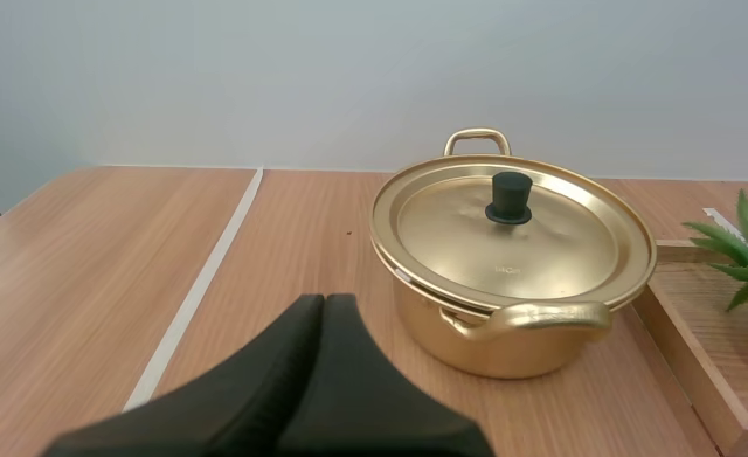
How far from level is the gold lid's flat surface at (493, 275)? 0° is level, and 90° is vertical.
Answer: 2°
